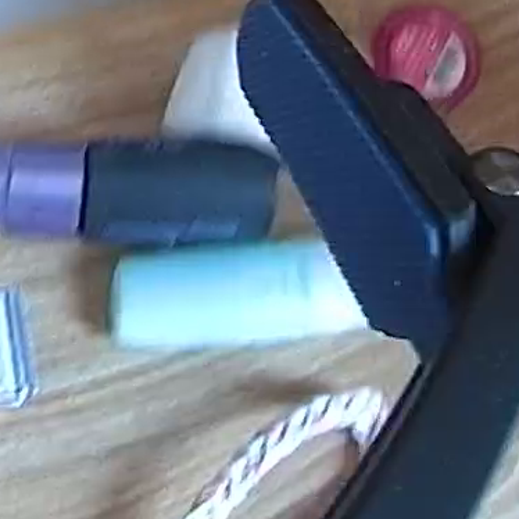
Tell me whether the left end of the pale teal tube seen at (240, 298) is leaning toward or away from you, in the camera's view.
Toward.
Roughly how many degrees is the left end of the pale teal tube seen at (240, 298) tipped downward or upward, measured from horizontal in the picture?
Down by 6 degrees.
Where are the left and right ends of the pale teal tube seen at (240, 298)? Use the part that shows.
(108, 306) and (370, 281)
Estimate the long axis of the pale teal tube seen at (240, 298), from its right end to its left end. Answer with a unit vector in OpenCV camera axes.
(-0.95, 0.05, -0.31)
